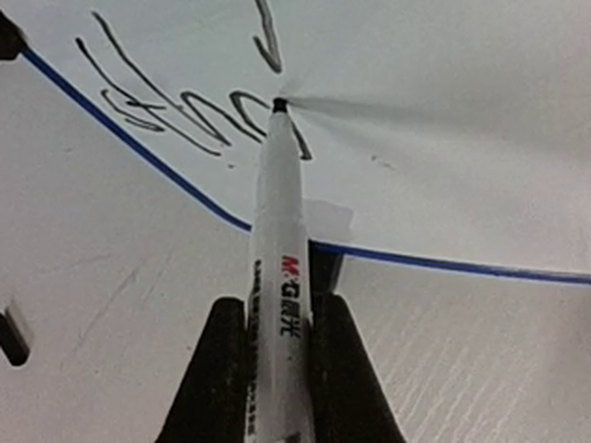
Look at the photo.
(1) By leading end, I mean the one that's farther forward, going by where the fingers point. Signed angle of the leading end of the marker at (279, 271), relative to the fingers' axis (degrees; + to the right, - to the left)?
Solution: 0
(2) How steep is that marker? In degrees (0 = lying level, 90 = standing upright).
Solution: 24 deg
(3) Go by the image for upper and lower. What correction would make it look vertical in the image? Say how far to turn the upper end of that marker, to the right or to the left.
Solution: 0 deg
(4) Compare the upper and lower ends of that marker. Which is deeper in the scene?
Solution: The upper end
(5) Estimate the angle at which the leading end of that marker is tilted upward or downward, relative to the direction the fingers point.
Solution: 1 deg downward
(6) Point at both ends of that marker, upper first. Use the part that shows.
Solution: (280, 100) and (278, 442)
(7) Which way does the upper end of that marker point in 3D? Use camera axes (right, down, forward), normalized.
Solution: [-0.02, -0.71, 0.71]
